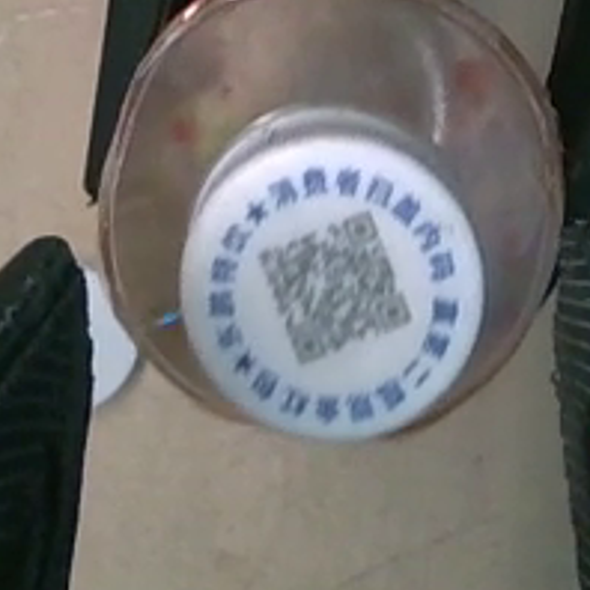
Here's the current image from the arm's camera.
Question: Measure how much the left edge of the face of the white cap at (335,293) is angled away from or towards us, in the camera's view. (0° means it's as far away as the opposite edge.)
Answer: Away from us by 2 degrees.

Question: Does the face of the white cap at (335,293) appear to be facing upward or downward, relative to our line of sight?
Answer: Downward.

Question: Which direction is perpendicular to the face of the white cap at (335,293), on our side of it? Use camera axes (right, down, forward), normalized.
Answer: x=-0.06, y=0.35, z=-0.93

